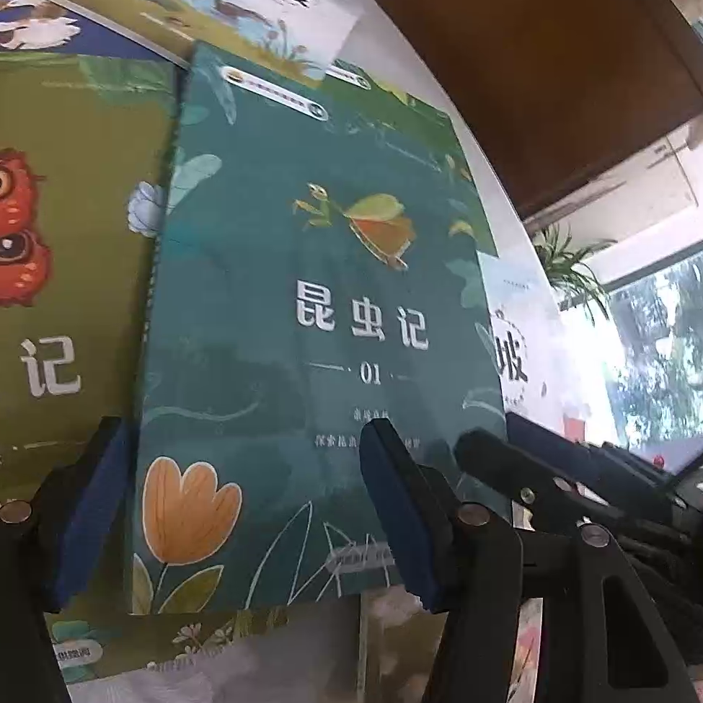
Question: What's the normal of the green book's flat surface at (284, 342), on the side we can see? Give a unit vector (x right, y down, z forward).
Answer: [0.61, -0.25, -0.75]

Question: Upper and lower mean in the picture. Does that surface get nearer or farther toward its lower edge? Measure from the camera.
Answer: nearer

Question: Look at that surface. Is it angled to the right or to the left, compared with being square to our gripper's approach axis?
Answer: to the right

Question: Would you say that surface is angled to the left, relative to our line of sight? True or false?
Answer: false

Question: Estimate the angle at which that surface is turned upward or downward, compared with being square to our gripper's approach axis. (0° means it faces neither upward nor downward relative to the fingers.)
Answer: upward by 37 deg

